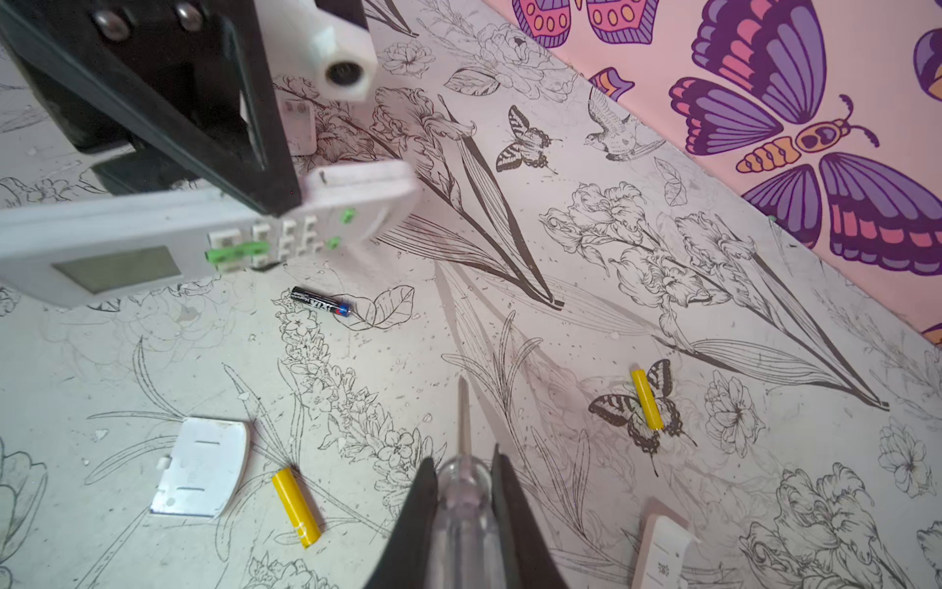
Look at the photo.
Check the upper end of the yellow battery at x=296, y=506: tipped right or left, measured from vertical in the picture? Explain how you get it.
Ends: upper x=279, y=471; lower x=313, y=543
Result: left
